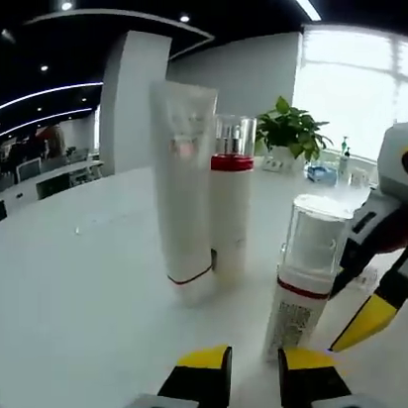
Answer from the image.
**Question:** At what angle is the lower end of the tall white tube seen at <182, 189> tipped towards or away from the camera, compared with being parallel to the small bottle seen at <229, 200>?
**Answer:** 0 degrees

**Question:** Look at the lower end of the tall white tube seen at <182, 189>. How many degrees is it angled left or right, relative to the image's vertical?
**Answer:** 2 degrees right

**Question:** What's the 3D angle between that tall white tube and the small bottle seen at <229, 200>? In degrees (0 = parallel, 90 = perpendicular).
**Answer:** 0 degrees

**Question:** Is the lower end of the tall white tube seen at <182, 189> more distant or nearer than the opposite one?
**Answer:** more distant

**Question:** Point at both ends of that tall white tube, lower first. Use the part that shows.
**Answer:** <193, 299> and <186, 80>

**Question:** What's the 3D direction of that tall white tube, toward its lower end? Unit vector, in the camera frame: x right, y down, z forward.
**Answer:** x=0.03, y=0.96, z=0.28

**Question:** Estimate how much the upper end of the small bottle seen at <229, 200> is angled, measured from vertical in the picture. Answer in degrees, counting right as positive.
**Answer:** 2

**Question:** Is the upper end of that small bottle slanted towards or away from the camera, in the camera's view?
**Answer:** towards

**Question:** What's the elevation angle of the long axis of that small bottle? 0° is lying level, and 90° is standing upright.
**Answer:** 87 degrees

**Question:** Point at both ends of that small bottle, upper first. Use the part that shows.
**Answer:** <233, 115> and <228, 285>

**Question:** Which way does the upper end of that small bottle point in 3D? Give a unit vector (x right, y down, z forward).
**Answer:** x=-0.02, y=-0.96, z=-0.28

